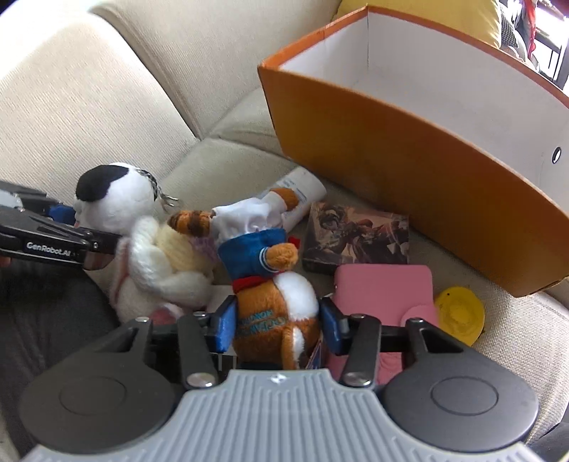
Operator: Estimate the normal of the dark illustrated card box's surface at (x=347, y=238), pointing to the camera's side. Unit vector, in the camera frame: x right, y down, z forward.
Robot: x=-0.14, y=-0.49, z=-0.86
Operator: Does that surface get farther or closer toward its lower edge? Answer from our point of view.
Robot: closer
